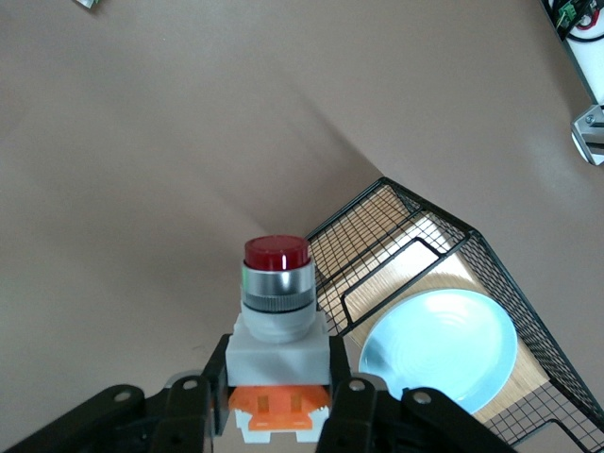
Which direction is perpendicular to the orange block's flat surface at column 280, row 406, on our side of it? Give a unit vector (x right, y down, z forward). x=0.01, y=0.13, z=-0.99
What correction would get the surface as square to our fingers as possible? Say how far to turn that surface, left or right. Turn it left by 1 degree
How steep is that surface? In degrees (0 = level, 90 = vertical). 10 degrees
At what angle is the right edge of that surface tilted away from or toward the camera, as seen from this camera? Toward by 3 degrees
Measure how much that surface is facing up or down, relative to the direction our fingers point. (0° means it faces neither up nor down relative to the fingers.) Down by 3 degrees
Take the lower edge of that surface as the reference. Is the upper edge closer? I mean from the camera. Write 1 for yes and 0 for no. 1
